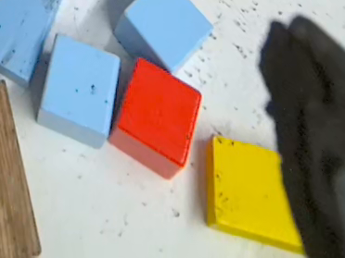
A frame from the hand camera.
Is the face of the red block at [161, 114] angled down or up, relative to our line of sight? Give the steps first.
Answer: Normal (right, down, forward): (0.20, -0.12, -0.97)
Result: up
